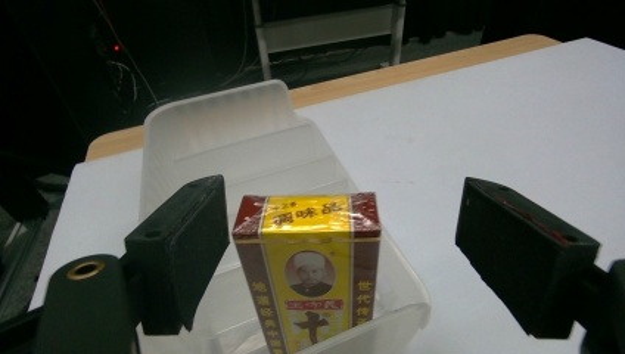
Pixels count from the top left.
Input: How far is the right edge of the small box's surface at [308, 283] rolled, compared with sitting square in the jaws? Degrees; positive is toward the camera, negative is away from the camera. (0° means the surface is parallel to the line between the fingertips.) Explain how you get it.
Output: Normal (right, down, forward): x=-0.02, y=0.58, z=-0.81
Line between the fingertips: x=1.00, y=0.00, z=0.00
Result: 1
